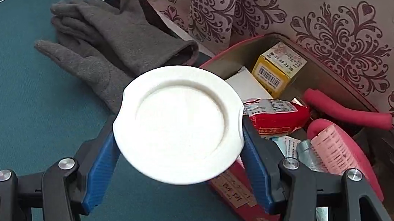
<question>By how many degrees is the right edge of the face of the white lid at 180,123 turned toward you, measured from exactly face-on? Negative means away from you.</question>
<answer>-3</answer>
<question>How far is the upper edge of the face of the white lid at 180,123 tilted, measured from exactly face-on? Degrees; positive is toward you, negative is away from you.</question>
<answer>-22</answer>
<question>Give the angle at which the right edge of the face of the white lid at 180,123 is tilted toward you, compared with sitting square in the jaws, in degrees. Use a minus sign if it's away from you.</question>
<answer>-2</answer>
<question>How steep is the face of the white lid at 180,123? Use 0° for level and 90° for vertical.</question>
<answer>4 degrees</answer>
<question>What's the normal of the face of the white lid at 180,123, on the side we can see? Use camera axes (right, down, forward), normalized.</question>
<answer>x=0.11, y=-0.43, z=-0.90</answer>
